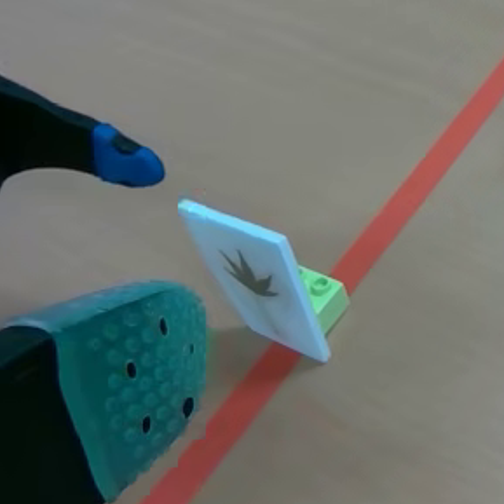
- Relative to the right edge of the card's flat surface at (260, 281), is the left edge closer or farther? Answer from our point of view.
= farther
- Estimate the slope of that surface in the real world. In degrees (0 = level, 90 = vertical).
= 83 degrees
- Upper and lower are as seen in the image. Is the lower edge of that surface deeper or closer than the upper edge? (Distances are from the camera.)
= deeper
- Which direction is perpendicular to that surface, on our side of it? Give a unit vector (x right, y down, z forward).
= x=-0.61, y=0.66, z=-0.43
